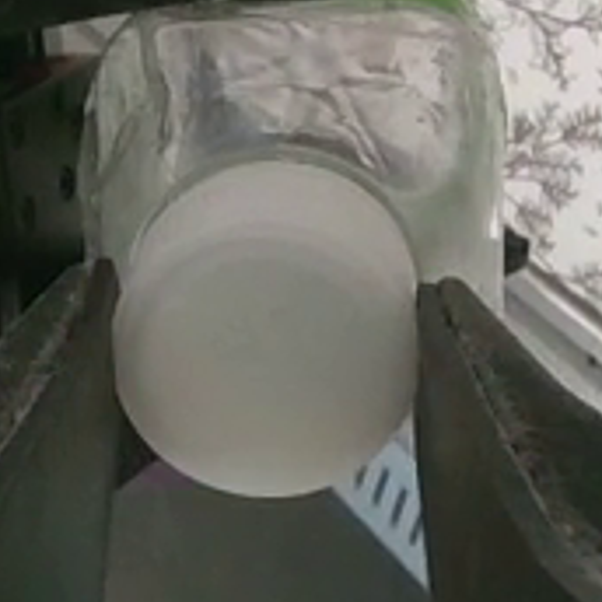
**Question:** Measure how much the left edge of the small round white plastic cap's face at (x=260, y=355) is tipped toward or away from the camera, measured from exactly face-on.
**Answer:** Toward by 2°

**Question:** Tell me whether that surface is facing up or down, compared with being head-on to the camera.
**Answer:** Down

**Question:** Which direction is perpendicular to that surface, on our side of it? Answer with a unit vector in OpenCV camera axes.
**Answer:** (0.06, 0.42, -0.91)

